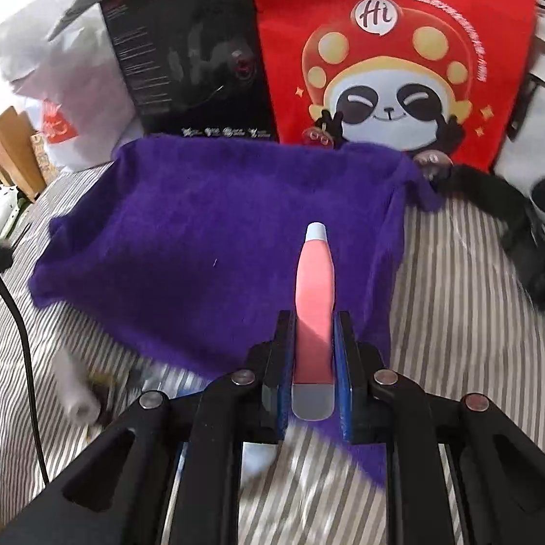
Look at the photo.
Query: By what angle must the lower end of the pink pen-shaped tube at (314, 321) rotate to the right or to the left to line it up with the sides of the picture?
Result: turn it 1° right
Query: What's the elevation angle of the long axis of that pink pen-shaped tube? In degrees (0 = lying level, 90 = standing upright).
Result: 6°
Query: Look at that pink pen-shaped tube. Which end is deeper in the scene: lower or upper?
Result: upper
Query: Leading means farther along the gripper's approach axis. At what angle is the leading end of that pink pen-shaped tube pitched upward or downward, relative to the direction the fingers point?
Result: 45° up
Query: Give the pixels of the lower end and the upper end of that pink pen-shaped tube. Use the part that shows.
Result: (313, 420) and (316, 222)
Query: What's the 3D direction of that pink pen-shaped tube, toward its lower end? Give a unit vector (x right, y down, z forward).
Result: x=-0.08, y=0.91, z=-0.40
